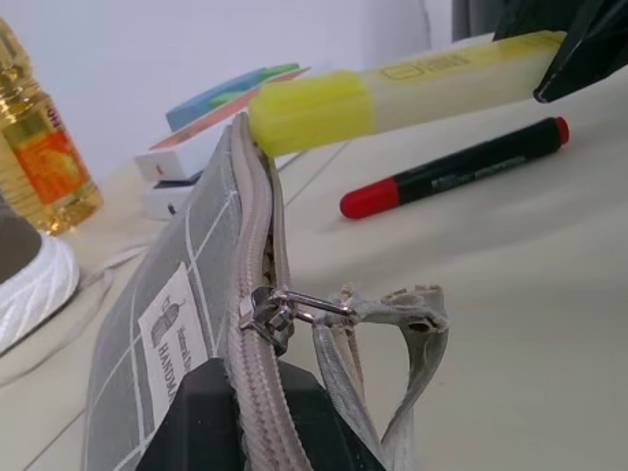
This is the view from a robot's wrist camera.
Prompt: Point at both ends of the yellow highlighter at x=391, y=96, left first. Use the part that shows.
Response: x=250, y=127 and x=562, y=57

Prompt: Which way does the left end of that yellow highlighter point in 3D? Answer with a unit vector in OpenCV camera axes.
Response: (-0.90, 0.22, -0.37)

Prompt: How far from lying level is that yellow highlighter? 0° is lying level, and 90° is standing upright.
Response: 14 deg

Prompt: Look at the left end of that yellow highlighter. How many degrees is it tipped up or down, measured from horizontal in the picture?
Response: Down by 13 deg

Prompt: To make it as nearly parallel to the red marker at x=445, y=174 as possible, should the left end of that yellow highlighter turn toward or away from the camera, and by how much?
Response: Turn it away from the camera by 22 deg

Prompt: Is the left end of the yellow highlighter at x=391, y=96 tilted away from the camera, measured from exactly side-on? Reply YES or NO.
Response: NO

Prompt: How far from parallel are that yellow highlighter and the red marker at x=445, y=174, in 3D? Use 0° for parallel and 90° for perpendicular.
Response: 24 deg

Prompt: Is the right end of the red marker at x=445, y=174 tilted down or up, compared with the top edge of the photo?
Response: Up

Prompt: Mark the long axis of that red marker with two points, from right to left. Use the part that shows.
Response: x=568, y=131 and x=341, y=211

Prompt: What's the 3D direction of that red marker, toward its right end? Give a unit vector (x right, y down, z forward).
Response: (0.95, -0.32, -0.03)

